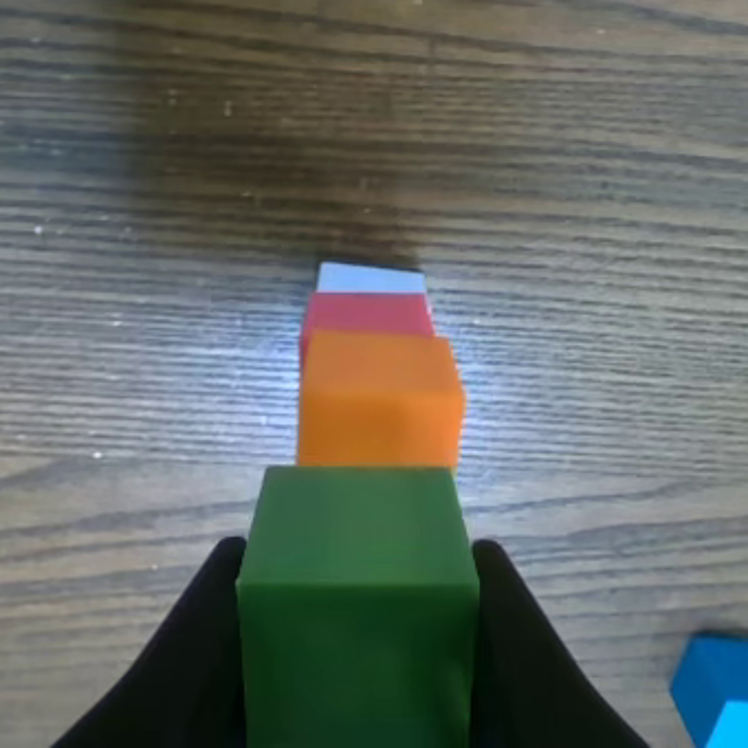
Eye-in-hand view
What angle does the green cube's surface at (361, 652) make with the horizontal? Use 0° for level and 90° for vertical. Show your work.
Normal (right, down, forward): (0.02, 0.26, -0.97)
Up: (0.02, 0.41, -0.91)
Result: 9°
